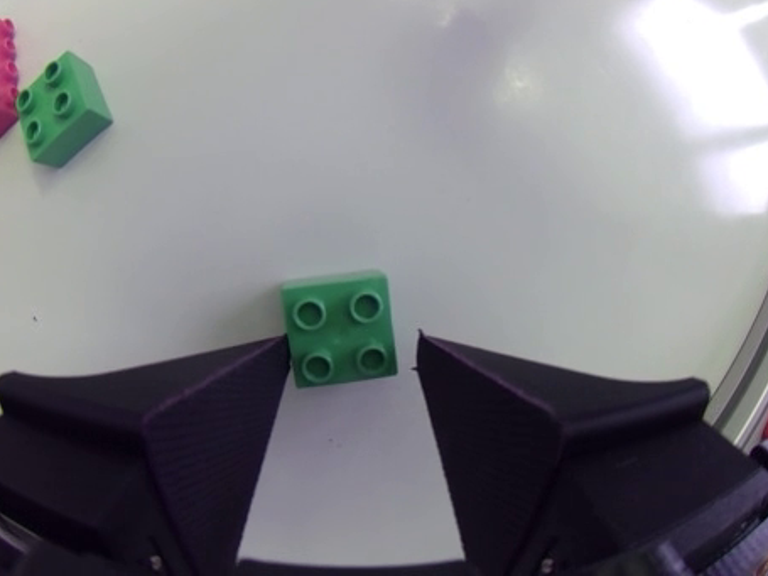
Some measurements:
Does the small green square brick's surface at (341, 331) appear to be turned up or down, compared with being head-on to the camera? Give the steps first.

Normal (right, down, forward): [0.12, 0.12, -0.99]
Result: Down

